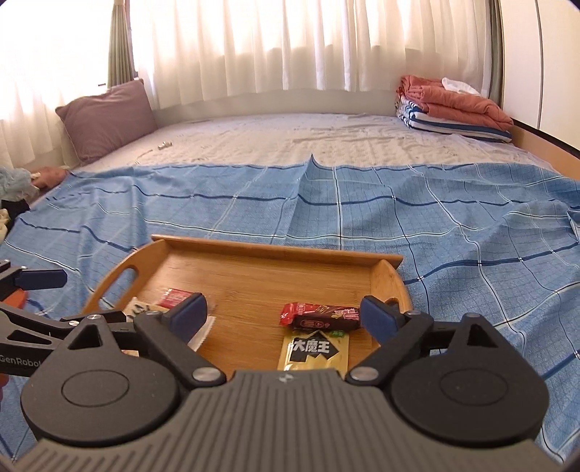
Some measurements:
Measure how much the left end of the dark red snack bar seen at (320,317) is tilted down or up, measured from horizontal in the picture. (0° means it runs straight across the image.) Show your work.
Ends: left (280,314); right (360,319)
Result: Up by 3°.
